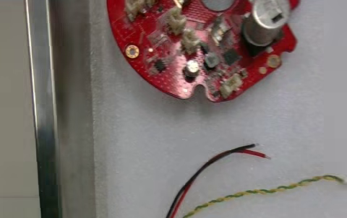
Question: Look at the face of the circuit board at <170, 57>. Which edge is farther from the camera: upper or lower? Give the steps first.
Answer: Normal (right, down, forward): x=0.06, y=-0.28, z=-0.96
Result: the upper edge

